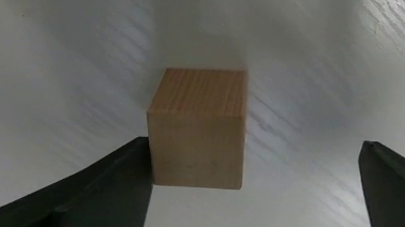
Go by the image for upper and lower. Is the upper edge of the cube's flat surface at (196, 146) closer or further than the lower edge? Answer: Closer.
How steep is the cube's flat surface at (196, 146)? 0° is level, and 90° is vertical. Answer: 2 degrees.
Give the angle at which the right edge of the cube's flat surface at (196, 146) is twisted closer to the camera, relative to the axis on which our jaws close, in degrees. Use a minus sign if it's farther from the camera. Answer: -2
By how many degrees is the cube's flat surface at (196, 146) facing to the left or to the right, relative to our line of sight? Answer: To the left by 6 degrees.
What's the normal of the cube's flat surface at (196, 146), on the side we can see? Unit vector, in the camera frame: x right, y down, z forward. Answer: (-0.08, 0.53, -0.85)
